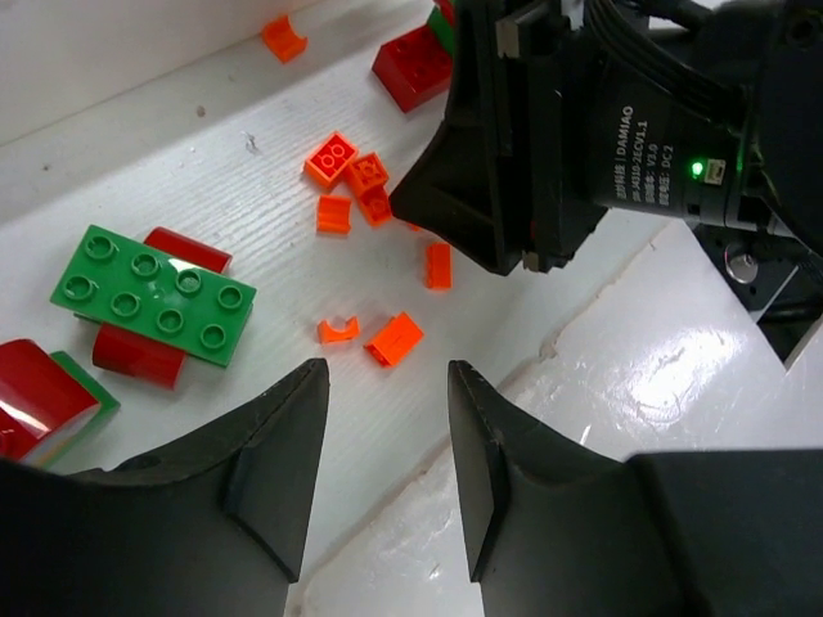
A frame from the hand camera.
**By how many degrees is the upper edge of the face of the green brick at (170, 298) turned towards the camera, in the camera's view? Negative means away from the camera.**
-13

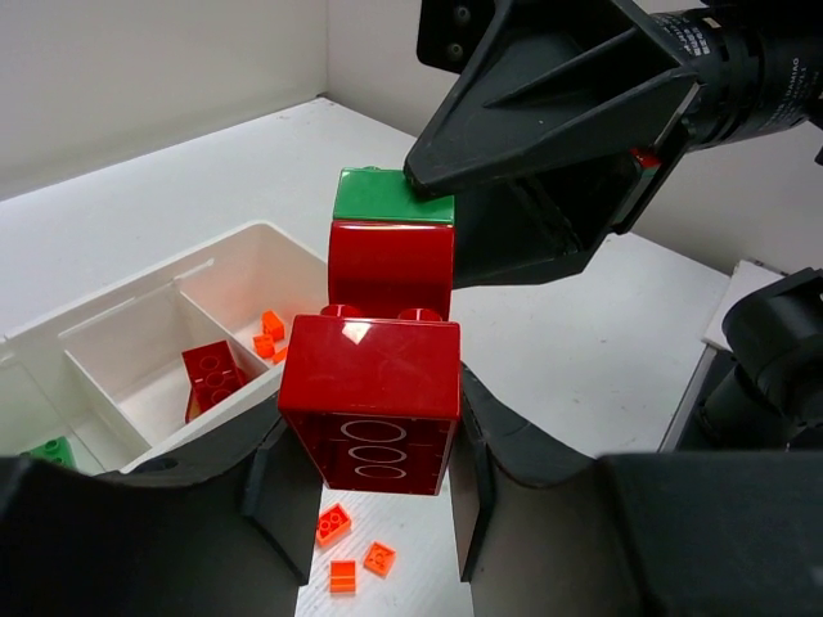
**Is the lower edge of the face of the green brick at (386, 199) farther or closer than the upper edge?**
closer

